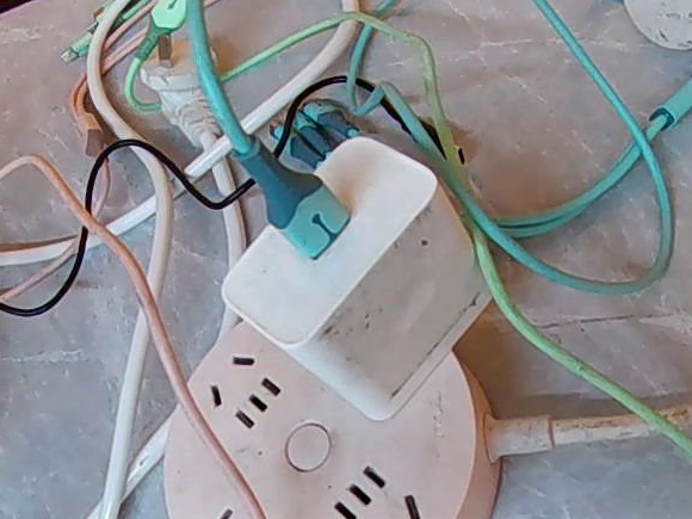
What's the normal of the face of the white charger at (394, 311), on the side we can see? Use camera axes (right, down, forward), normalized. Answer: (0.66, 0.44, -0.61)
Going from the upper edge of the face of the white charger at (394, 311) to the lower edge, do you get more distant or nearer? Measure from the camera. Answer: More distant
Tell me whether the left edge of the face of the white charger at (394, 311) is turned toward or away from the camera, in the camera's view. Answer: Toward
